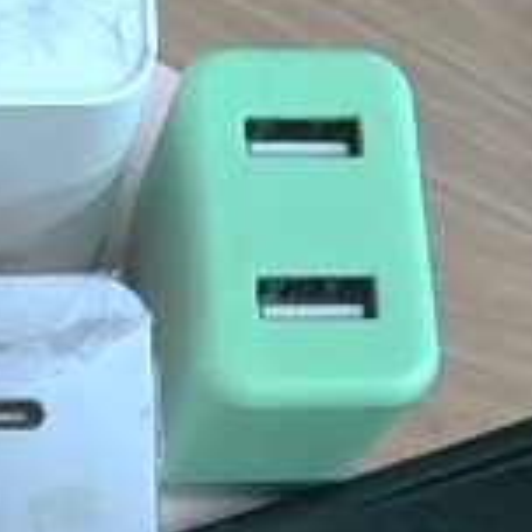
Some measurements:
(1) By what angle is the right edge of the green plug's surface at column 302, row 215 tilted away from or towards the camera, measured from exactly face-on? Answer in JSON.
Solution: {"direction": "away", "degrees": 14}
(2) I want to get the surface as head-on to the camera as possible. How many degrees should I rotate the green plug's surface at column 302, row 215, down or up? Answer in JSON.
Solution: {"turn": "down", "degrees": 21}
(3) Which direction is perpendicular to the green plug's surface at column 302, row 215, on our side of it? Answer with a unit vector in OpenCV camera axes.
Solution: (0.20, -0.31, -0.93)
